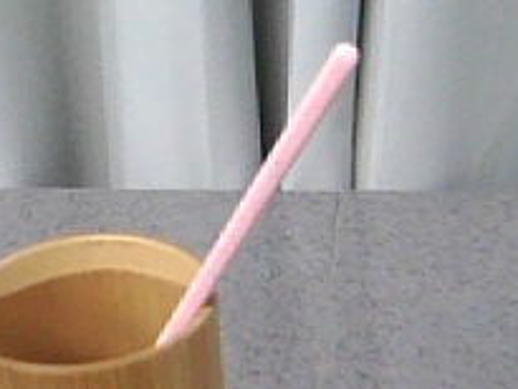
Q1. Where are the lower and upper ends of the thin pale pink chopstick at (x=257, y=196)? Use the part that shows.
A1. (x=163, y=348) and (x=352, y=44)

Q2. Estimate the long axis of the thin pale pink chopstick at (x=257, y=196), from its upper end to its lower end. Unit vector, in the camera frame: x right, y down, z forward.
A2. (-0.48, 0.78, 0.40)

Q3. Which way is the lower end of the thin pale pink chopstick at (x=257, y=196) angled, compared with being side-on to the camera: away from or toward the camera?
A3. away

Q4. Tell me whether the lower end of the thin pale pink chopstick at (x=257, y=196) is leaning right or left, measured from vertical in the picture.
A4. left

